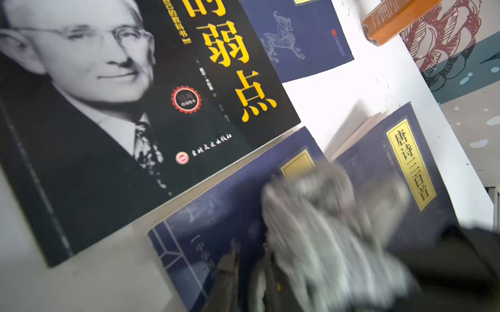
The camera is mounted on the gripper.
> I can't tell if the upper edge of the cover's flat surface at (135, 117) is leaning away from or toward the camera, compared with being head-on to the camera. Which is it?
Away
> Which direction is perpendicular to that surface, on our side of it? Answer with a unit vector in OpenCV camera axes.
[0.41, -0.26, -0.88]
